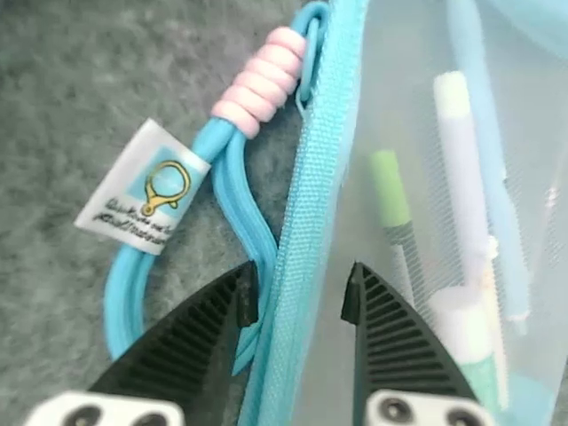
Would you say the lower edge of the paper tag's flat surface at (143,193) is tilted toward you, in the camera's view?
No.

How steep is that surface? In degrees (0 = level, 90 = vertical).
11 degrees.

